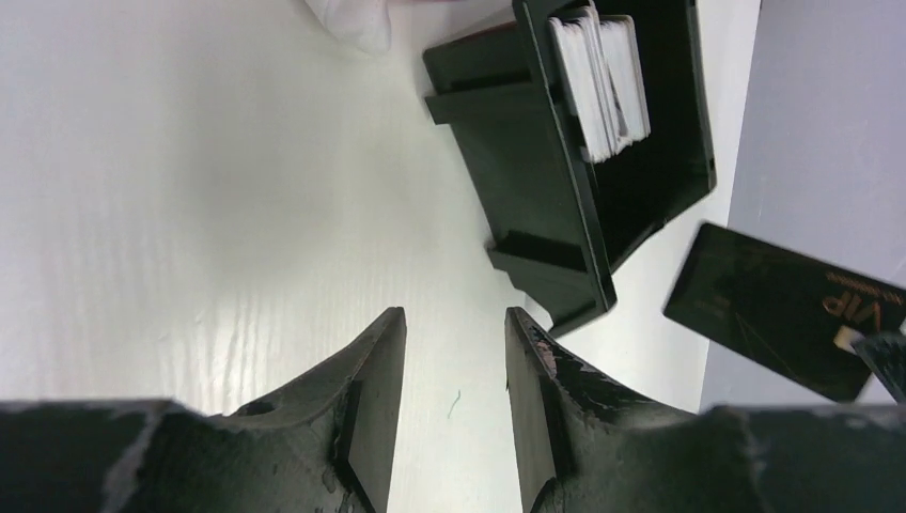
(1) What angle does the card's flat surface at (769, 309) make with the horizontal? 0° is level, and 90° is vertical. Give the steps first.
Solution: Normal (right, down, forward): [-0.61, -0.12, -0.78]
Up: [0.62, 0.16, -0.77]
Result: 78 deg
